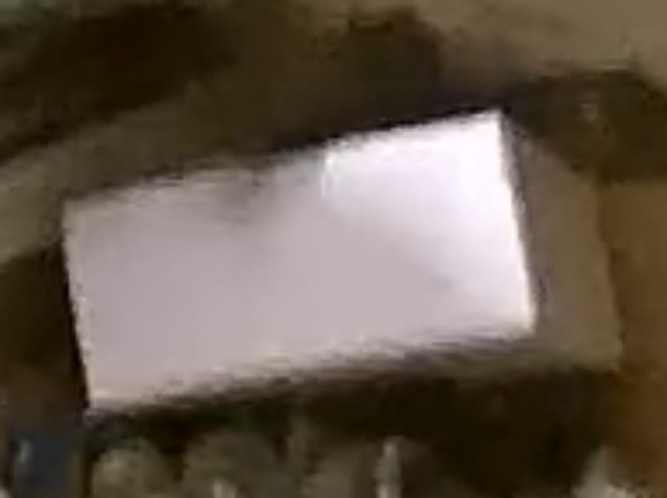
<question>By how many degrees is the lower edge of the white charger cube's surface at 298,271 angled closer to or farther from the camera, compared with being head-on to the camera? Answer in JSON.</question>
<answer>{"direction": "none", "degrees": 0}</answer>
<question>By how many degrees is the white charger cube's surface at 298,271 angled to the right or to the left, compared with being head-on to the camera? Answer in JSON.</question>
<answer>{"direction": "left", "degrees": 19}</answer>
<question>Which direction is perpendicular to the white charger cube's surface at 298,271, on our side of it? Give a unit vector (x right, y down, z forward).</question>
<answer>x=-0.31, y=-0.01, z=-0.95</answer>
